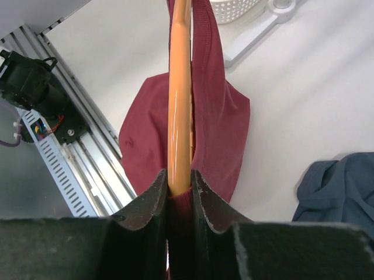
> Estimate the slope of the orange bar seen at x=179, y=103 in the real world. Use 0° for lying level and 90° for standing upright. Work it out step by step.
Ends: upper x=180, y=0; lower x=179, y=195
Axis, lower to upper (right, down, forward): (-0.01, -0.95, 0.31)
Up: (-0.16, -0.32, -0.93)
Result: 1 degree
